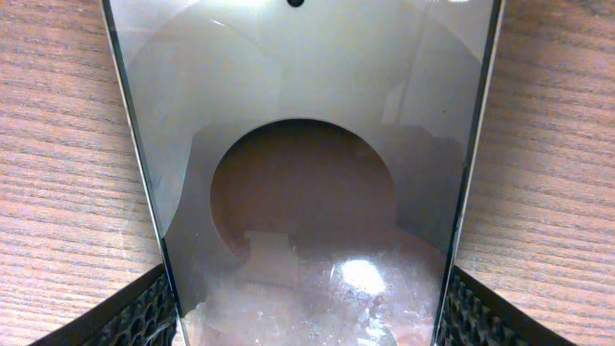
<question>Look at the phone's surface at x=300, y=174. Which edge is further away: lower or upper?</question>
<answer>lower</answer>
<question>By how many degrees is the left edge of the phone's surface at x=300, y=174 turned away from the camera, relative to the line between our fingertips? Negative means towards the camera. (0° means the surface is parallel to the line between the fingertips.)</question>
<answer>0</answer>
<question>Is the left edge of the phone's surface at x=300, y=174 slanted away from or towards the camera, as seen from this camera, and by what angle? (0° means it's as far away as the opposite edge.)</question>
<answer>2 degrees away</answer>
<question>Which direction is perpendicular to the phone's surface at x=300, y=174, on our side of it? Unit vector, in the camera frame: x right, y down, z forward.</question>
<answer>(-0.02, 0.36, -0.93)</answer>
